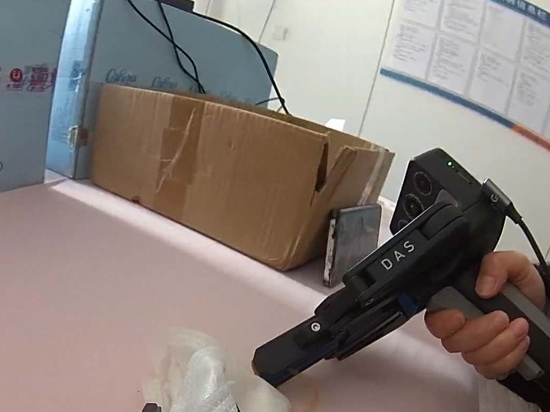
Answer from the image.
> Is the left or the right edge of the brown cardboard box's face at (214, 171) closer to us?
The right edge.
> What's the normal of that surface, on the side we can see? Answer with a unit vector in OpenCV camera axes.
x=-0.47, y=0.14, z=-0.87
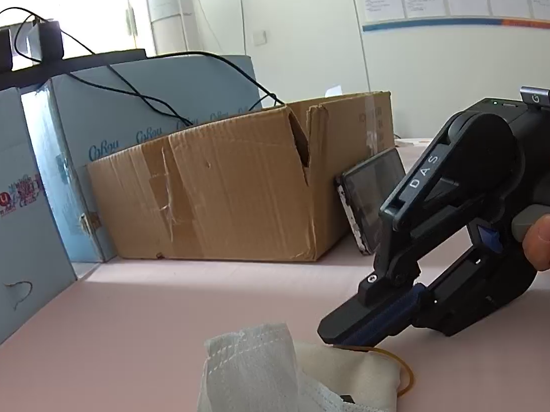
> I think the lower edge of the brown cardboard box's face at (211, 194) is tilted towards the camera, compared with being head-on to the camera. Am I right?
No.
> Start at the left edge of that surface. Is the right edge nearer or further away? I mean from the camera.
Nearer.
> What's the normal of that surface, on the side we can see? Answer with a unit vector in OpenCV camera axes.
x=-0.48, y=0.37, z=-0.79
